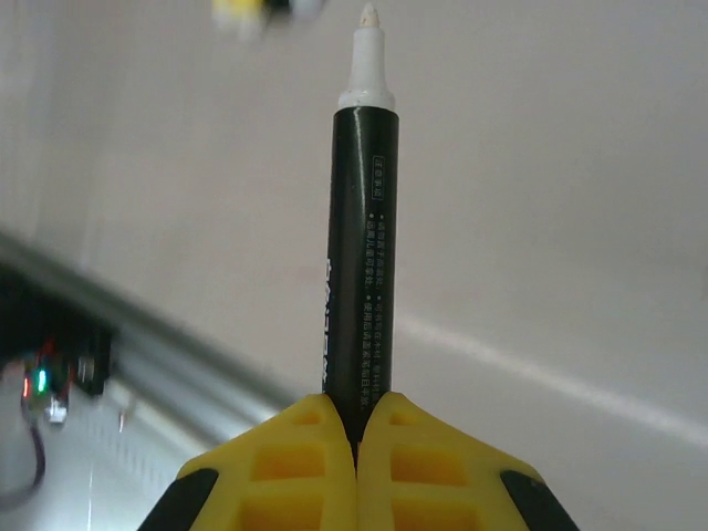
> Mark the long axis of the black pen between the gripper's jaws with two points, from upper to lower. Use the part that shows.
(372, 3) and (349, 459)
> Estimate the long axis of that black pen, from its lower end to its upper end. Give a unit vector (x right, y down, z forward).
x=0.05, y=-1.00, z=0.05
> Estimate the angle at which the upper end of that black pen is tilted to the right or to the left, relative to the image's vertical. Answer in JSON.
{"direction": "right", "degrees": 3}
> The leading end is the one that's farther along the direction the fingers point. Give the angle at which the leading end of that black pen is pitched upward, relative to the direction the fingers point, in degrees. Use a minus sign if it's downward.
60
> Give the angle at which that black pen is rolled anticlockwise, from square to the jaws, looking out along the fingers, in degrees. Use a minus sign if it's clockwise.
-3
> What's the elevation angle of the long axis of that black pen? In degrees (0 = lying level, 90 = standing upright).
13°
